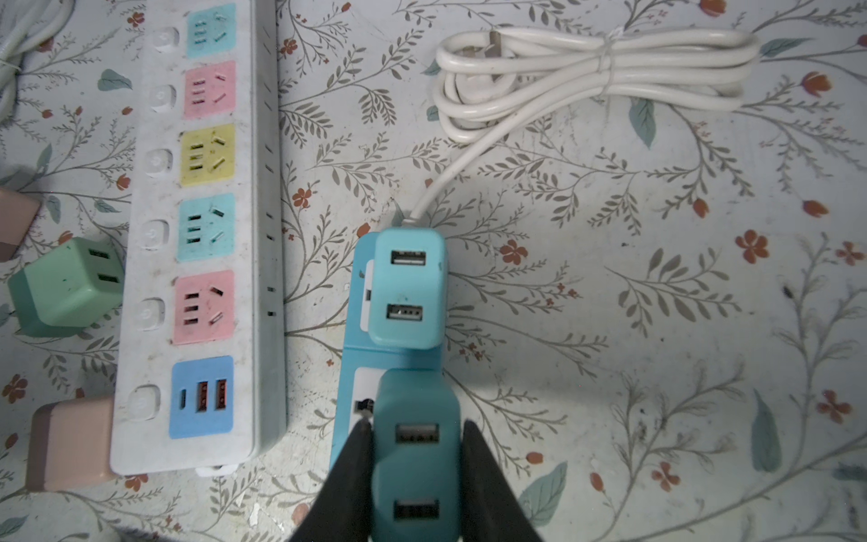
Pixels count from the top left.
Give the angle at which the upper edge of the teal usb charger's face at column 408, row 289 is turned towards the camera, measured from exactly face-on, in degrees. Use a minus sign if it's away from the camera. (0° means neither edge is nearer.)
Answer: -6
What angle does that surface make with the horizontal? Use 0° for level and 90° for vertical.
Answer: 1°.
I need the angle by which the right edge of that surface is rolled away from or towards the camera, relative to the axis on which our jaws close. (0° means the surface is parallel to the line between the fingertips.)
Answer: 6° towards.
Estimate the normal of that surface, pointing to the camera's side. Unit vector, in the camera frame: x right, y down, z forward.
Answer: (-0.04, -0.17, -0.98)
